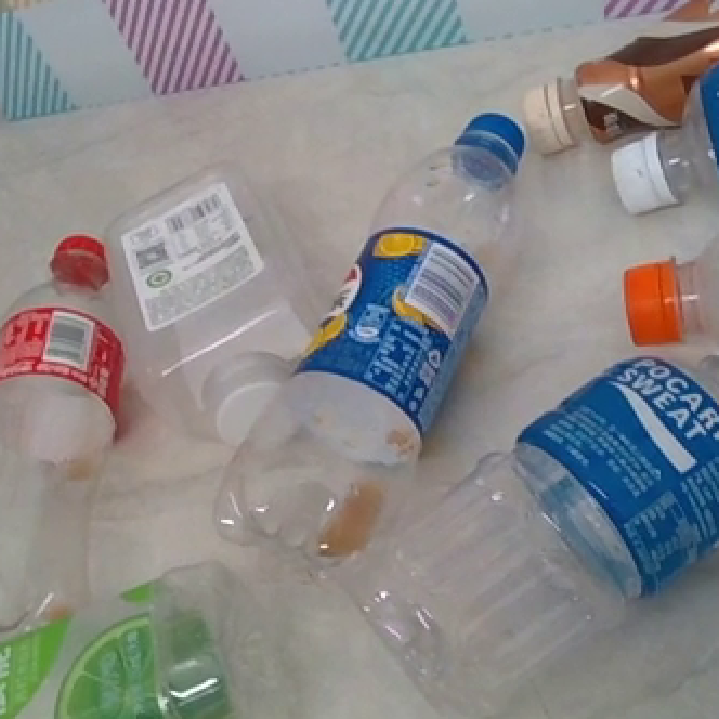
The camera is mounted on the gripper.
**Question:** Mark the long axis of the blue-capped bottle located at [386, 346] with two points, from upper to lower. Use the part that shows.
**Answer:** [499, 113] and [279, 565]

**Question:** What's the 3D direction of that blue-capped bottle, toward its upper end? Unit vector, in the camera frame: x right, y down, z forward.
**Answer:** x=0.39, y=-0.79, z=0.48

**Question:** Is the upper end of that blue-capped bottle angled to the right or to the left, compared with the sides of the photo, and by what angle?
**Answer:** to the right by 26°

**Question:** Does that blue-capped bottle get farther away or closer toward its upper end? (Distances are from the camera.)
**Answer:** farther away

